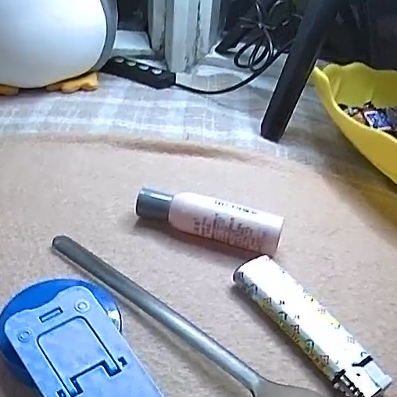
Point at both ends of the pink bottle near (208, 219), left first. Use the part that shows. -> (135, 201) and (279, 241)
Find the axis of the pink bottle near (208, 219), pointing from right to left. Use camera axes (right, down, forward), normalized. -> (-0.94, -0.23, 0.24)
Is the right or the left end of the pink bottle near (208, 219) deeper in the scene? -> The left end.
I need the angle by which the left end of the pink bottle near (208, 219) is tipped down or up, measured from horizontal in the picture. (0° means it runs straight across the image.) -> 15° up.
